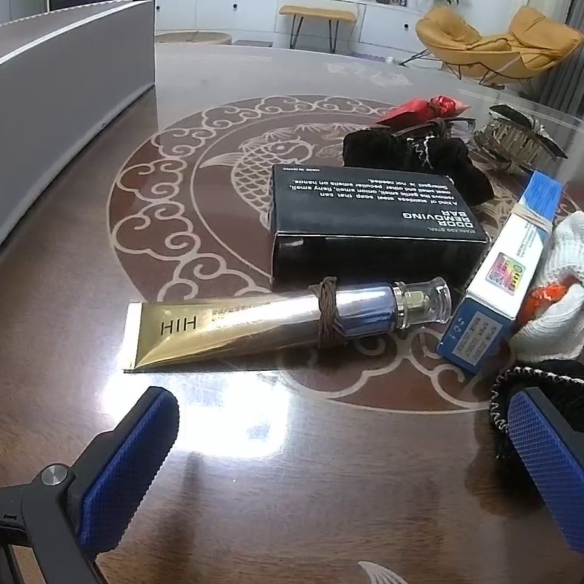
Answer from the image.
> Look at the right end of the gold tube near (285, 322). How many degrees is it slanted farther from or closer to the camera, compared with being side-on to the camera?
closer by 4 degrees
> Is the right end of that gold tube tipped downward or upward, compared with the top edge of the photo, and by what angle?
up by 8 degrees
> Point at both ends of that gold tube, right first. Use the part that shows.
(450, 297) and (119, 342)
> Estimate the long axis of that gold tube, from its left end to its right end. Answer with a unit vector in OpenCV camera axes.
x=0.99, y=-0.13, z=-0.03
